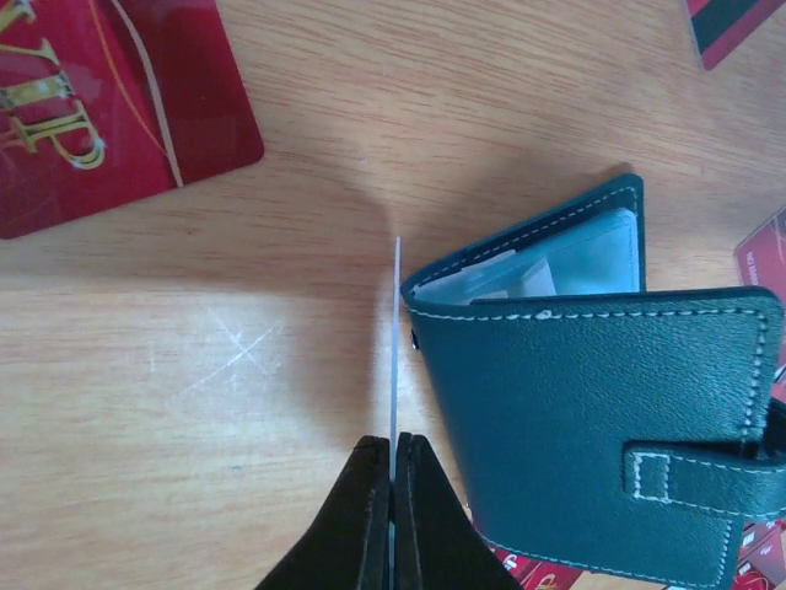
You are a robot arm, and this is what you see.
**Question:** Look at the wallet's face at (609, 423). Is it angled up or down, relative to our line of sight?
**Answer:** down

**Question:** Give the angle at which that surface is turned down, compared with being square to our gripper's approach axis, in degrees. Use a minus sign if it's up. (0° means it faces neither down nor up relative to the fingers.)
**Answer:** 7

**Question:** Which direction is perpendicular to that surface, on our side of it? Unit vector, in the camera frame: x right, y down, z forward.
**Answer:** [-0.30, 0.53, -0.80]

